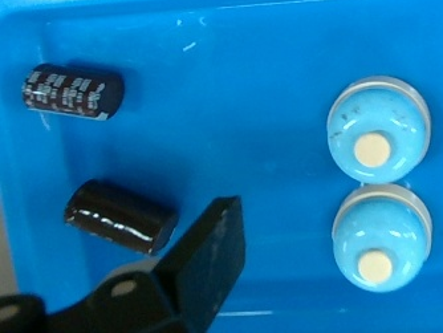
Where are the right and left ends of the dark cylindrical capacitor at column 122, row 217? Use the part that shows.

column 169, row 238 and column 72, row 196

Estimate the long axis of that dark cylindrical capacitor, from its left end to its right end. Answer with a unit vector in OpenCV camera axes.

[0.88, 0.42, -0.23]

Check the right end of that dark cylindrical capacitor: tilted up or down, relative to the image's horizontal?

down

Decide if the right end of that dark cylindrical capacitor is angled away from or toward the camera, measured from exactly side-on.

toward

